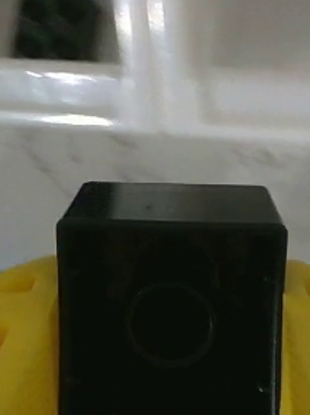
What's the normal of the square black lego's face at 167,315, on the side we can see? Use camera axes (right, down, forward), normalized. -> x=-0.04, y=0.29, z=-0.95
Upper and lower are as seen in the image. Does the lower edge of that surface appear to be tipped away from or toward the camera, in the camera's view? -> away
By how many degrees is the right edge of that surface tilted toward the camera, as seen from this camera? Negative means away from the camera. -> 2
